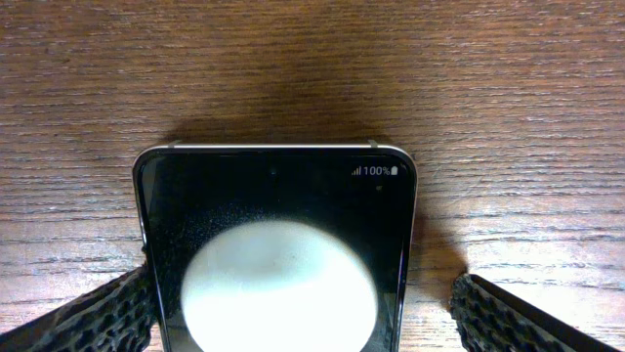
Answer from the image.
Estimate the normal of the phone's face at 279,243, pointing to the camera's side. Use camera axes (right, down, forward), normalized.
x=0.01, y=0.23, z=-0.97
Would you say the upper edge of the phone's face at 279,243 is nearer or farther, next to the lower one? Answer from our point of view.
nearer
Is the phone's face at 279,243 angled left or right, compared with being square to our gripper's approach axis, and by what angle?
right by 1°
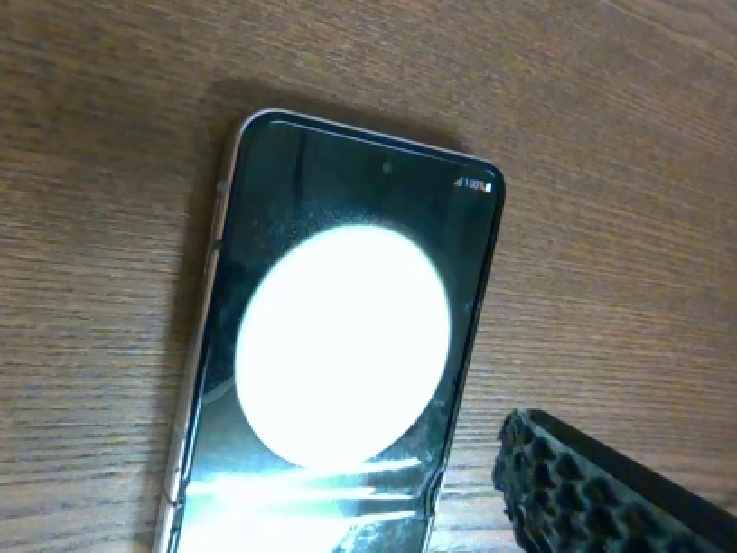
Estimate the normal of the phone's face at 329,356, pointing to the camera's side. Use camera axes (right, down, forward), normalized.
x=0.54, y=0.21, z=-0.81
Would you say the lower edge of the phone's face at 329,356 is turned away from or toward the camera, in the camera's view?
away
